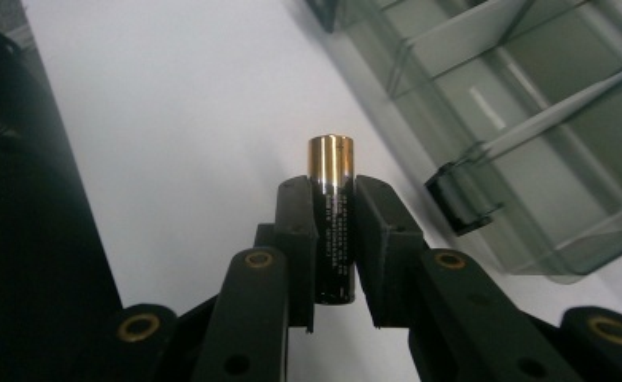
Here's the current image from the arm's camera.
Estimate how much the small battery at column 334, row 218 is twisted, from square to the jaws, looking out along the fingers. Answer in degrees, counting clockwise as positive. -1
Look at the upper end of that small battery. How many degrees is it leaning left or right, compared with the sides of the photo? left by 2°
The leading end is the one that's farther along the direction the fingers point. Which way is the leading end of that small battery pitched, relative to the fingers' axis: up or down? up
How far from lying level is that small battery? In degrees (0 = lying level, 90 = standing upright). 7°
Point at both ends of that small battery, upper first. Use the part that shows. column 332, row 135 and column 337, row 304
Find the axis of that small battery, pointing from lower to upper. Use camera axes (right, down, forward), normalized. [-0.02, -0.99, 0.14]
